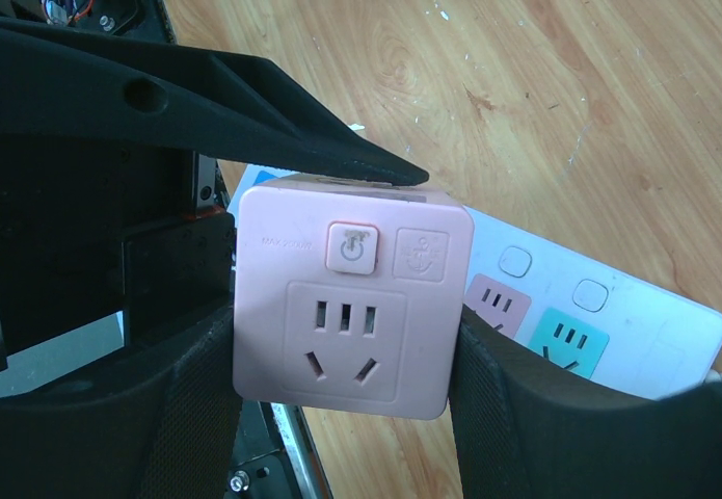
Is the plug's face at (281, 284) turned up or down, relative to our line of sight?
Down.
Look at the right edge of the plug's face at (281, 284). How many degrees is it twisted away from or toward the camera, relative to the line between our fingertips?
3° toward the camera.
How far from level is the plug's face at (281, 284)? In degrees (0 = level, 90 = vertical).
26°.
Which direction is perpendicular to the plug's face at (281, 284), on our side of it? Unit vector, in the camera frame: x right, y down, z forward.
(-0.06, 0.20, -0.98)
